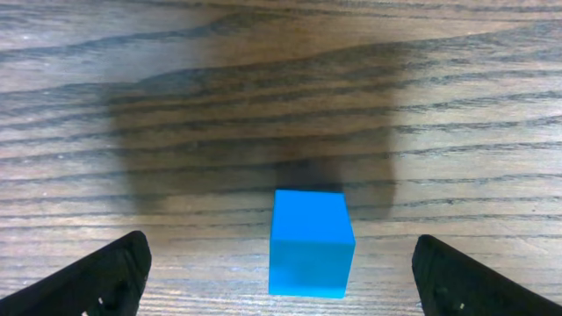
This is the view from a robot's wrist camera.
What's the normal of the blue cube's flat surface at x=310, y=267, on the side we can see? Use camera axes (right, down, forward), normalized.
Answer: (-0.01, 0.41, -0.91)
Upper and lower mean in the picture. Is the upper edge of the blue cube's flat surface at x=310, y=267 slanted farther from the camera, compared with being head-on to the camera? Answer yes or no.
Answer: No.
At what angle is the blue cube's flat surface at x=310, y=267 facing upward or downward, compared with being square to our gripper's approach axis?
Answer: Upward by 3 degrees.
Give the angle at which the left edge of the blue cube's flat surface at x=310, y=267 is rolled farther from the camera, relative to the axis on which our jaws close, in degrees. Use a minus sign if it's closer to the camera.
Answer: 0
